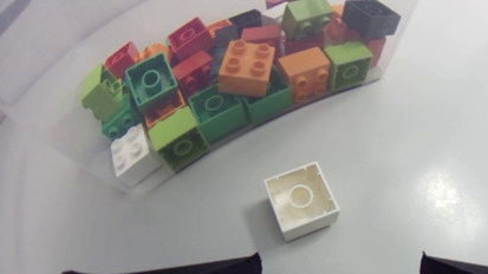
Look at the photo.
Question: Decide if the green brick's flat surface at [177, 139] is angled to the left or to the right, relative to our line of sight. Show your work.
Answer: Normal (right, down, forward): x=0.42, y=0.68, z=-0.60
Result: To the right.

